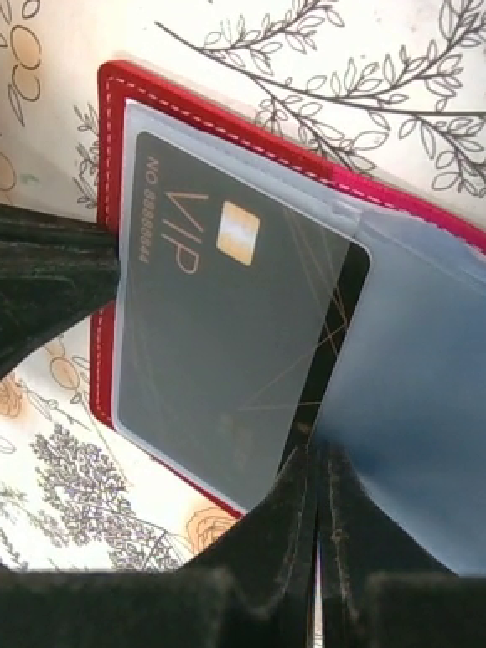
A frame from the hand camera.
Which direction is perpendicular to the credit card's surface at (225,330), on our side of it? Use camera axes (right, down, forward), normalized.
(-0.61, 0.36, -0.70)
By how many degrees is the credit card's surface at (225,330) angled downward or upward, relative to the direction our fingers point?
upward by 20 deg
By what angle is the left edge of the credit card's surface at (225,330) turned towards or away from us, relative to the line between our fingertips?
away from us by 31 deg
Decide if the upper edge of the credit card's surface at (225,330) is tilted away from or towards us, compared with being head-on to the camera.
towards us
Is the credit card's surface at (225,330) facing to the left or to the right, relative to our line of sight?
to the left
